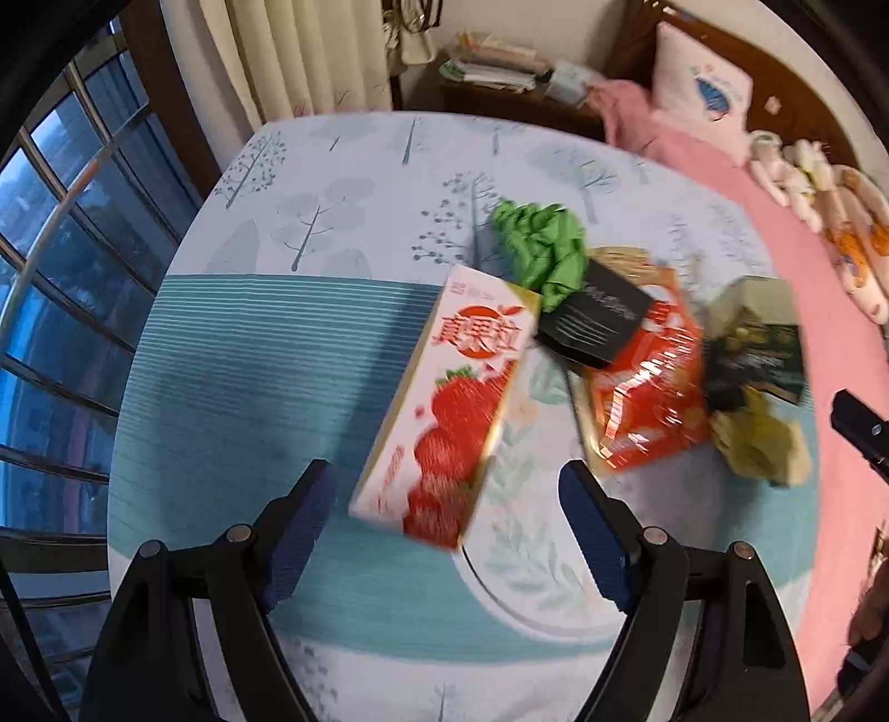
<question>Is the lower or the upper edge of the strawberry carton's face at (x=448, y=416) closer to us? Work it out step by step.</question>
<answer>Normal (right, down, forward): x=0.07, y=-0.37, z=-0.93
Result: The lower edge.</answer>
